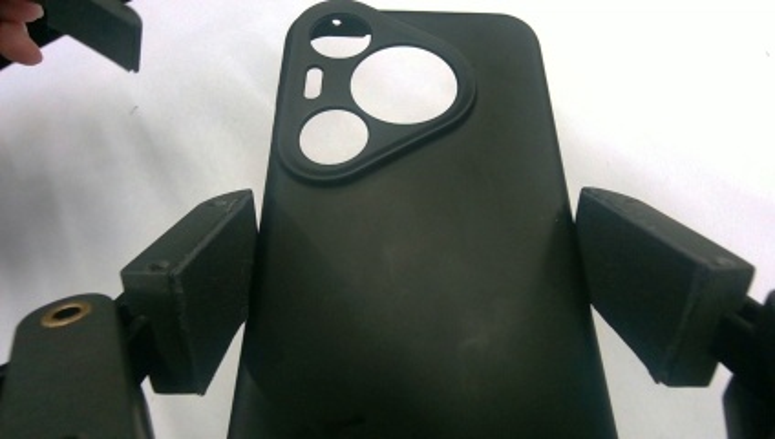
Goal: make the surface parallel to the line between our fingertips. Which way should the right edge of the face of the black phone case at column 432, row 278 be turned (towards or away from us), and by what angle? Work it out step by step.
Normal (right, down, forward): [0.00, -0.36, -0.93]
Line between the fingertips: [1.00, 0.01, 0.01]
Result: turn it 1 deg away from us
